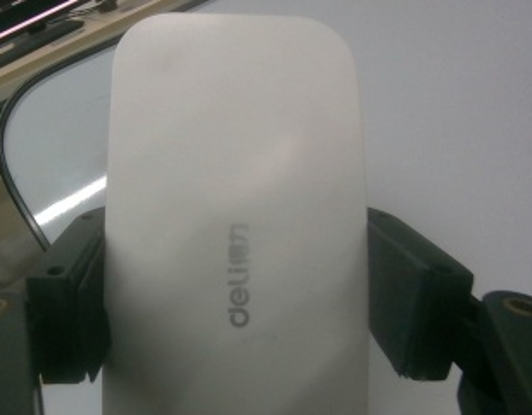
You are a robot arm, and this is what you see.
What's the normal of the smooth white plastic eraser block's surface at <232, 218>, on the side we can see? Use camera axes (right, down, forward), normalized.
(0.19, -0.16, -0.97)
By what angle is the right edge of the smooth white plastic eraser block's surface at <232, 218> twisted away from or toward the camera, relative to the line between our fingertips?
1 degree away
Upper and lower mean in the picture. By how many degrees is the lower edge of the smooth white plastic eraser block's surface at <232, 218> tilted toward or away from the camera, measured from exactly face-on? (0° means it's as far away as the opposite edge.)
8 degrees toward
